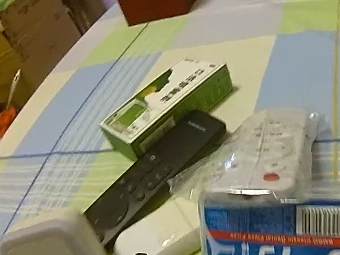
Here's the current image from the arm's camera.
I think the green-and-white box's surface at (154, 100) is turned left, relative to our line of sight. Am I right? Yes.
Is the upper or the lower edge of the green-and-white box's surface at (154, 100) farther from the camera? Upper.
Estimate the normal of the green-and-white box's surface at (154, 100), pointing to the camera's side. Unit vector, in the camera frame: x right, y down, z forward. (-0.35, -0.72, -0.59)
